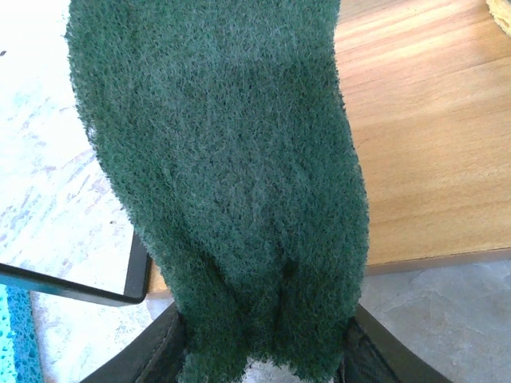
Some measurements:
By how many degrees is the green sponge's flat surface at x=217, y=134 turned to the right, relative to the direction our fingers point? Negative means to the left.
-1
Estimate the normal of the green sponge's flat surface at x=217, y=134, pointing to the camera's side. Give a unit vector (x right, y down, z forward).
(-0.03, 0.13, -0.99)
